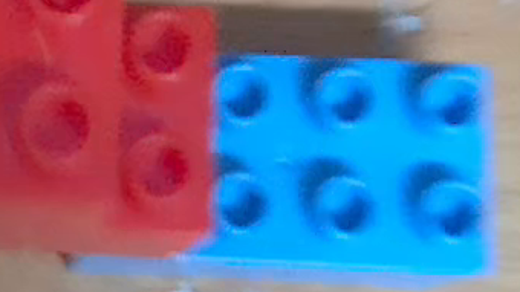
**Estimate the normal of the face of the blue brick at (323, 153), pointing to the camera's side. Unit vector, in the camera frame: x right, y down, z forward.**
x=0.34, y=-0.18, z=-0.92

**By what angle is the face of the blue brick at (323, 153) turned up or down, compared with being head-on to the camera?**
up by 11°

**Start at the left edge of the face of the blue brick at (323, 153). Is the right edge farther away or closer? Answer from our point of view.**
farther away

